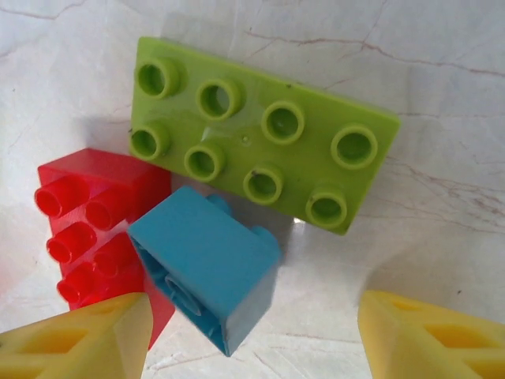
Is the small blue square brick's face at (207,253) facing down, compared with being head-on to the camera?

no

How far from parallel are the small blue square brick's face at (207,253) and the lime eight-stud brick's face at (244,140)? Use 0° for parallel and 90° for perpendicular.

65 deg

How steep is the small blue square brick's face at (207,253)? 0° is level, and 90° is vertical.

66 deg

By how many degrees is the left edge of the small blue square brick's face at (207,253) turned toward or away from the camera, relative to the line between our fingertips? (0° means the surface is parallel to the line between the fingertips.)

9 deg toward the camera

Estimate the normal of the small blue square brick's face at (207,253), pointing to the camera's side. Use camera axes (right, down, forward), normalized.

x=0.15, y=-0.61, z=-0.77

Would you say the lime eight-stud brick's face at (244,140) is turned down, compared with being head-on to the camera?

yes

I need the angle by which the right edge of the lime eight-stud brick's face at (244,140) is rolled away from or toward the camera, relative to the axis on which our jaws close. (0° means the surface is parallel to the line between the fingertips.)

15 deg toward the camera

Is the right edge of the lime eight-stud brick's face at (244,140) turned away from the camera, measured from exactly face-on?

no

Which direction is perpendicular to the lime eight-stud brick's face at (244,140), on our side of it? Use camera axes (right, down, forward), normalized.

x=-0.26, y=0.37, z=-0.89

